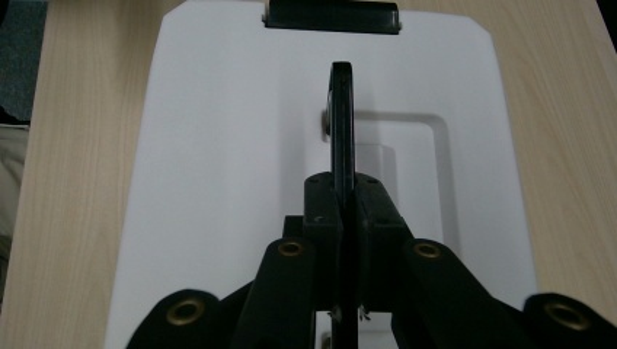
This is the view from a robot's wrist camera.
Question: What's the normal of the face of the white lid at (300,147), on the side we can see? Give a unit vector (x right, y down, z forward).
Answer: (0.07, -0.25, -0.97)

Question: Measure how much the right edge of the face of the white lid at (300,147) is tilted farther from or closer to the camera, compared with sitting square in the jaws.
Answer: Farther by 4 degrees

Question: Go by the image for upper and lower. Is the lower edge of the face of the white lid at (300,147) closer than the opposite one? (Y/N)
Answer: Y

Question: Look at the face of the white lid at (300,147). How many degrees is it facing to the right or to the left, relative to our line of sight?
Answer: Right by 3 degrees

